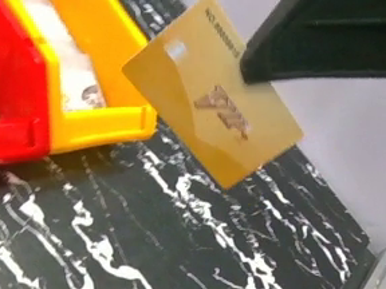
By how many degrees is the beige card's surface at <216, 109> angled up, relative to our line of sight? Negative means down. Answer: -17
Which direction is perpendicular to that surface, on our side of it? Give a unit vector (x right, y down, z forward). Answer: [-0.12, 0.35, -0.93]
